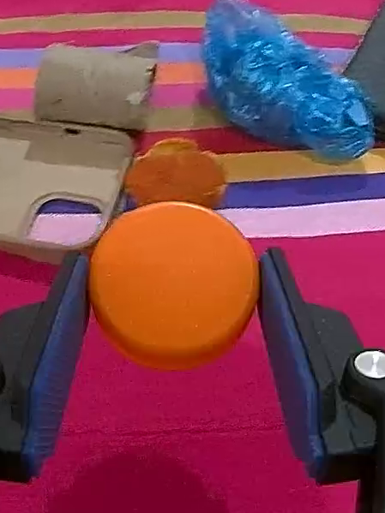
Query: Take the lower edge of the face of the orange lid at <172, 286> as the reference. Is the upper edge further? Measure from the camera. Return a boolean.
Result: true
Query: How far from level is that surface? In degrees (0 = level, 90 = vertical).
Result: 17 deg
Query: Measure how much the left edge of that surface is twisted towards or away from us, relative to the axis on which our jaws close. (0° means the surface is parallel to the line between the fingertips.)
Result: 0 deg
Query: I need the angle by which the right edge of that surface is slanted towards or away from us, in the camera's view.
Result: away by 1 deg
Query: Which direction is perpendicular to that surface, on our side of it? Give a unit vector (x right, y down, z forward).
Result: (0.05, -0.34, -0.94)
